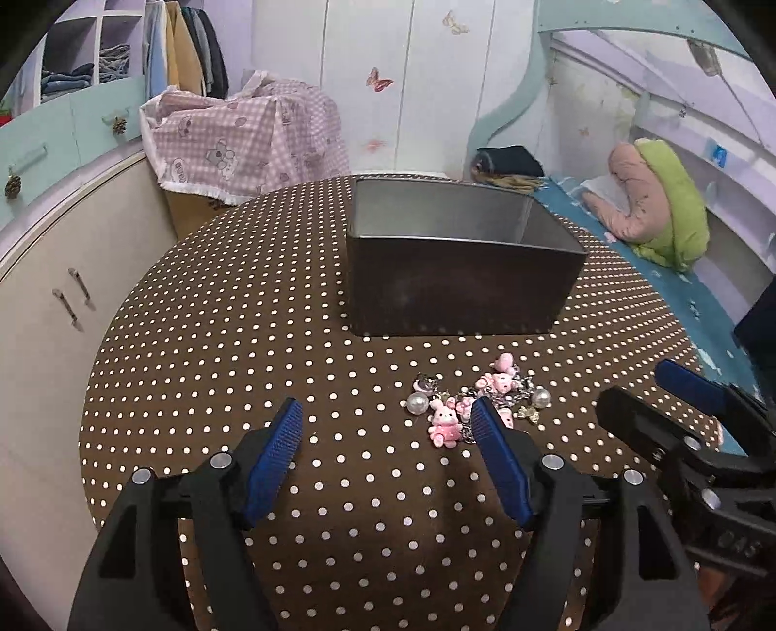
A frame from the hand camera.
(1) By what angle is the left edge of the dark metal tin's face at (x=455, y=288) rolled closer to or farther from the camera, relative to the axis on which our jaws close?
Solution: 3 degrees closer.
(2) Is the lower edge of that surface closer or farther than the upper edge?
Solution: Farther.
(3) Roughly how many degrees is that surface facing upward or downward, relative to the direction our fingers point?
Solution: 31 degrees down.
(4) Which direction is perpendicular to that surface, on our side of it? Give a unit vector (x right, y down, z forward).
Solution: [0.05, 0.69, -0.72]
